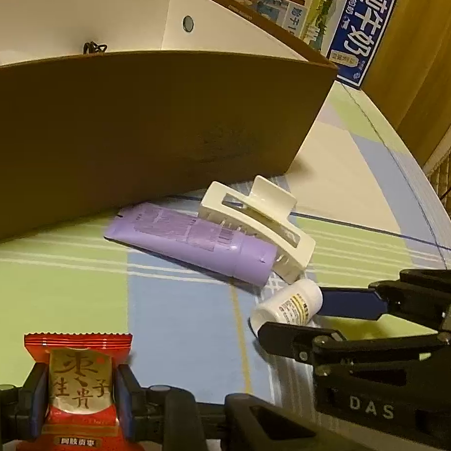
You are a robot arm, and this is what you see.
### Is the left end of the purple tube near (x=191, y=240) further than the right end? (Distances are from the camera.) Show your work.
Ends: left (x=109, y=215); right (x=272, y=268)
Axis, right to left (right, down, forward): x=-0.95, y=-0.29, z=0.12
Result: yes

